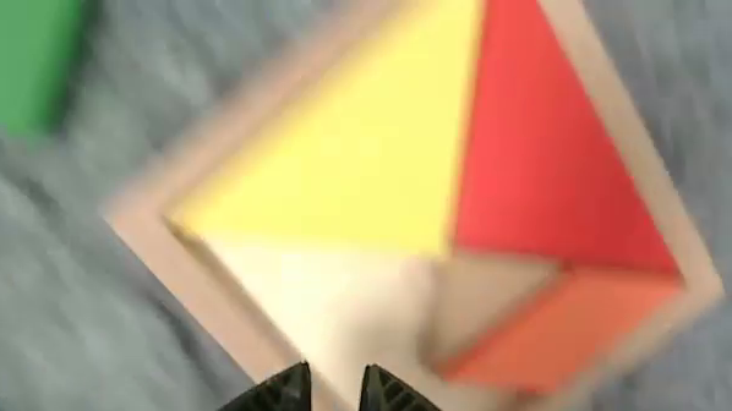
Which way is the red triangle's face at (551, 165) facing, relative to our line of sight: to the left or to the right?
right
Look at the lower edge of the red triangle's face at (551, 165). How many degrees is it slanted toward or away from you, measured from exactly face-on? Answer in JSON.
{"direction": "away", "degrees": 5}
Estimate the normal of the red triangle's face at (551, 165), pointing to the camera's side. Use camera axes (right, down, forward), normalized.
[0.20, 0.13, -0.97]
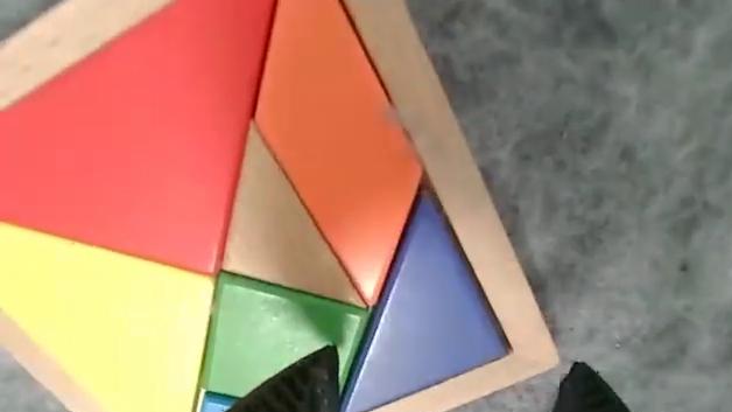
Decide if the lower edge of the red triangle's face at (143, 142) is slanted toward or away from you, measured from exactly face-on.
away
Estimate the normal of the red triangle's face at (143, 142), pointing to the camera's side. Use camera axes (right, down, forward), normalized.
[-0.05, 0.38, -0.92]
